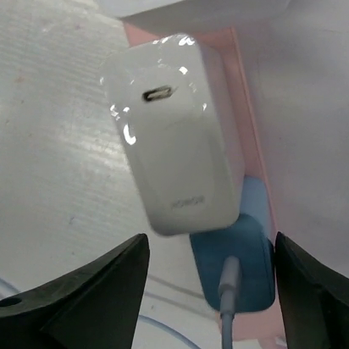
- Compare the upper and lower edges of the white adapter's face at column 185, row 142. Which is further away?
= The lower edge.
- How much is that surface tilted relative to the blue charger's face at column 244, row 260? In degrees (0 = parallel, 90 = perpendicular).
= 4°.
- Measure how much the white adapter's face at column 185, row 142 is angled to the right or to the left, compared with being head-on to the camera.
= 1° to the left.
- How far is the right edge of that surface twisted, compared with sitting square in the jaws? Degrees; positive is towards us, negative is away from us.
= -5
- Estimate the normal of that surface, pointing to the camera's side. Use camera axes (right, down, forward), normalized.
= (-0.05, 0.24, -0.97)
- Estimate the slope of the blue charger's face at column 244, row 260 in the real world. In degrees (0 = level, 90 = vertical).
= 2°.
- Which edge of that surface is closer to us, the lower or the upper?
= The upper edge.
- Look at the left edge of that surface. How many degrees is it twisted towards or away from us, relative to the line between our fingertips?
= 2° towards us.
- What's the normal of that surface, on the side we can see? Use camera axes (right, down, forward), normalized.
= (-0.12, 0.26, -0.96)
